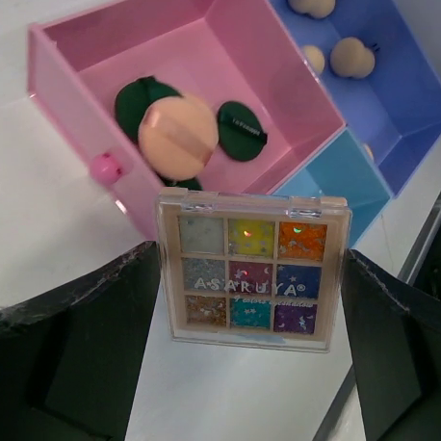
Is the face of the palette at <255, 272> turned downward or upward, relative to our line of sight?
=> Downward.
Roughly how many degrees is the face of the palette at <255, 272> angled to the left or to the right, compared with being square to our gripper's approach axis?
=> 4° to the left.
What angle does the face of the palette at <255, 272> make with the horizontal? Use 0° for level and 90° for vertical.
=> 49°.
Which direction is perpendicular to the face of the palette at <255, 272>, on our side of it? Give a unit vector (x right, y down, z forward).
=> x=-0.18, y=0.39, z=-0.90
